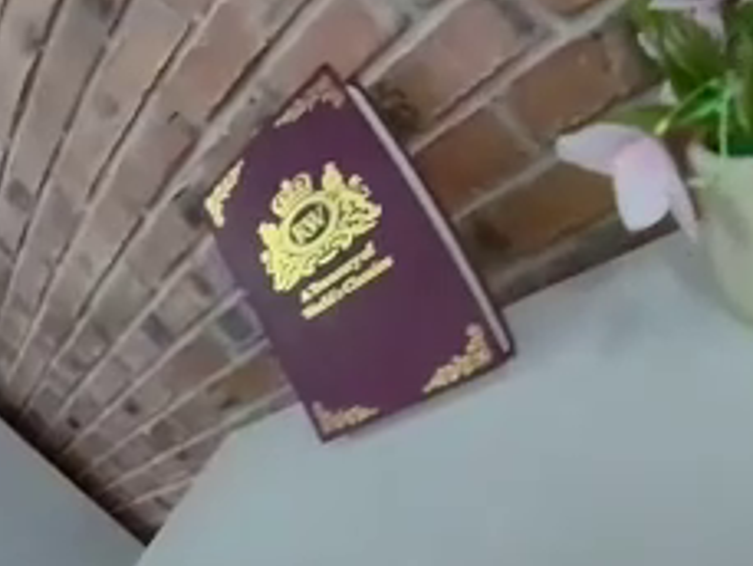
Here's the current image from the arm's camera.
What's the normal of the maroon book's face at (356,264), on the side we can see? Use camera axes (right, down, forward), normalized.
x=-0.42, y=0.07, z=-0.90

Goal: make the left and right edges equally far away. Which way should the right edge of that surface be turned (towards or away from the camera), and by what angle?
turn it 27 degrees away from the camera

